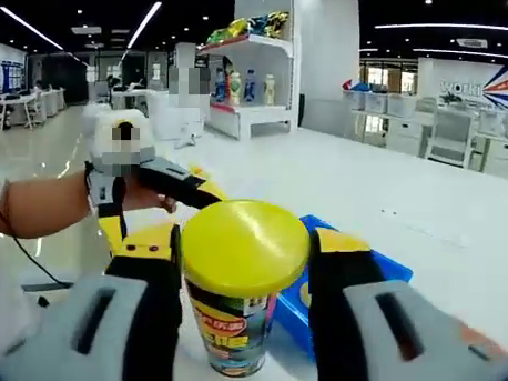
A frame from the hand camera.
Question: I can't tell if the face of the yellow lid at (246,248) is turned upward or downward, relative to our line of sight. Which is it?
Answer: up

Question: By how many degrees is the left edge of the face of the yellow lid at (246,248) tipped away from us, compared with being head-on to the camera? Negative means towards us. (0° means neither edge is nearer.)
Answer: -4

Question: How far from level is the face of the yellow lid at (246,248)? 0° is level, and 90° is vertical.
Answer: 7 degrees

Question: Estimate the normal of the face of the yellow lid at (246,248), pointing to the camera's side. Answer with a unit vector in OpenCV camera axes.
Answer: [0.07, -0.82, -0.57]

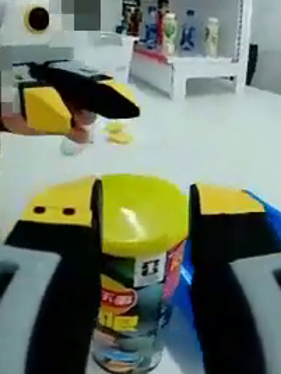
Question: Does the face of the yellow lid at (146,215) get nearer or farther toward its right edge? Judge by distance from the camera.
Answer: farther

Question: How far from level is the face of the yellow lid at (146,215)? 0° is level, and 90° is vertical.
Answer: 7 degrees

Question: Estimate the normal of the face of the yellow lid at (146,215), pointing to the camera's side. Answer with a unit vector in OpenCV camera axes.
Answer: [0.10, -0.78, -0.62]

